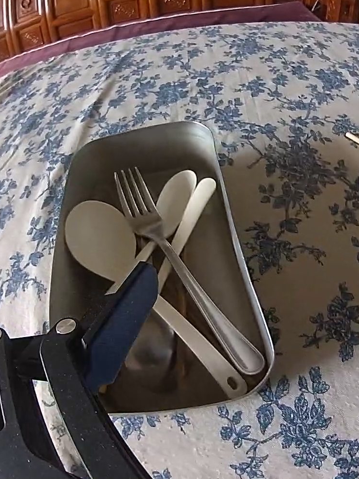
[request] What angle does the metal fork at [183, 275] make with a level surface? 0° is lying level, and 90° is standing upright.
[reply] 4°.
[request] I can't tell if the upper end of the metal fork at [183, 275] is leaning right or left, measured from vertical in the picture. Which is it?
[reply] Left.
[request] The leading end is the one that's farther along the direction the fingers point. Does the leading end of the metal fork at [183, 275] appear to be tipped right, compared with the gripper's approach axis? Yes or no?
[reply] No.
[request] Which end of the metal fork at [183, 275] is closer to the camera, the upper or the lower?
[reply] Lower.
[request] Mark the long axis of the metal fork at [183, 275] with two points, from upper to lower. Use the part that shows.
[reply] [119, 170] and [260, 371]
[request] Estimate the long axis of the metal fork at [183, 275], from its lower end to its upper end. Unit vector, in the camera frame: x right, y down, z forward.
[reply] [-0.50, -0.71, 0.50]
